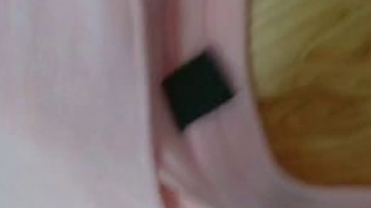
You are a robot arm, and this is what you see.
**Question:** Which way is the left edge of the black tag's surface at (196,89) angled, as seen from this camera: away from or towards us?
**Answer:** away

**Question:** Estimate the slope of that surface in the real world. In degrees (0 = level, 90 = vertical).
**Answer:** 6 degrees

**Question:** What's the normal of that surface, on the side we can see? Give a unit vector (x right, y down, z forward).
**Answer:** [-0.46, 0.31, -0.83]

